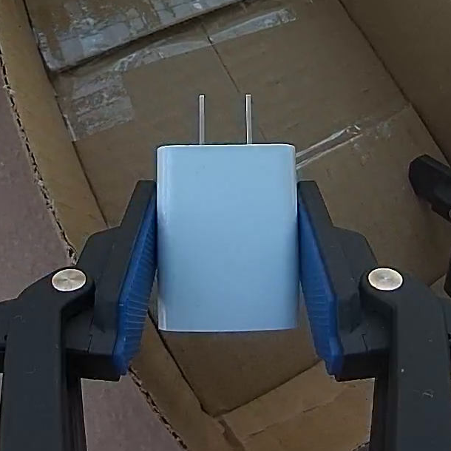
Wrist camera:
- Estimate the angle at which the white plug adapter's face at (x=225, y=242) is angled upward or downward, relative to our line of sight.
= Downward by 3°.
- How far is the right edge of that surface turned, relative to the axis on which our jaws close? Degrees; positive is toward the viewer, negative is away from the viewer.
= 0
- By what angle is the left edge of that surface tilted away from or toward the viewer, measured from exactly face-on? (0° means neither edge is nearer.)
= Toward the viewer by 1°.
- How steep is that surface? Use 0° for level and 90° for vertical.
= 13°.
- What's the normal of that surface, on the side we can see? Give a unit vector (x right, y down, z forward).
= x=0.01, y=0.02, z=-1.00
